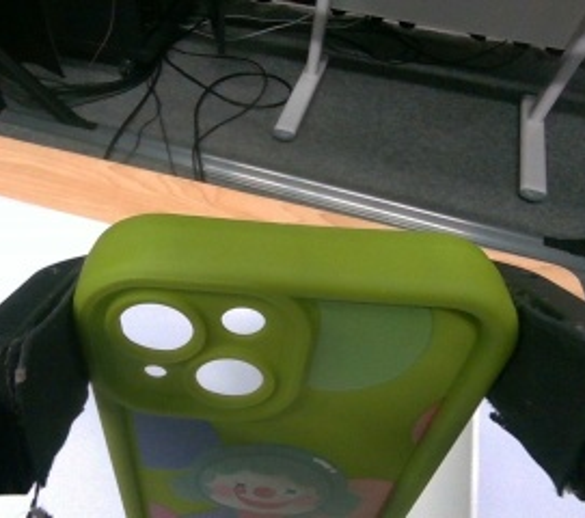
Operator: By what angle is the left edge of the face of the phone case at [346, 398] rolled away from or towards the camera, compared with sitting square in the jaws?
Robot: 3 degrees away.
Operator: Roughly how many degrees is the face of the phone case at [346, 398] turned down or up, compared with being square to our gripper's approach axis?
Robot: 18 degrees down.
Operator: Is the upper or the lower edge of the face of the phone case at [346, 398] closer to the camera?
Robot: Upper.
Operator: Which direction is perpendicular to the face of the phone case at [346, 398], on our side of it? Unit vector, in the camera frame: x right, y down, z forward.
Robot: x=0.06, y=0.59, z=-0.81
